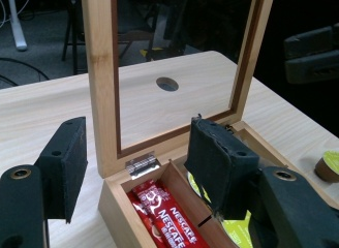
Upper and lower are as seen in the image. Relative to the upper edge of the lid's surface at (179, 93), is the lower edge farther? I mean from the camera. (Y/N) Y
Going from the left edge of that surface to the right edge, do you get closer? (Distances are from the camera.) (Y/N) N
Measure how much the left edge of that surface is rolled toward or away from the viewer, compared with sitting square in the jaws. Toward the viewer by 32 degrees
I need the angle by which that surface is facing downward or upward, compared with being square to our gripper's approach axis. Downward by 5 degrees
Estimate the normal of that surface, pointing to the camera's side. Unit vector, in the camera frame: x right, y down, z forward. (0.69, 0.33, -0.65)
